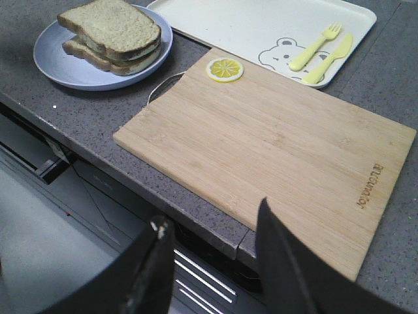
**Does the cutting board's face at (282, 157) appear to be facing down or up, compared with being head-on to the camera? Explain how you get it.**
Normal (right, down, forward): [-0.01, -0.59, -0.81]
Result: Up.

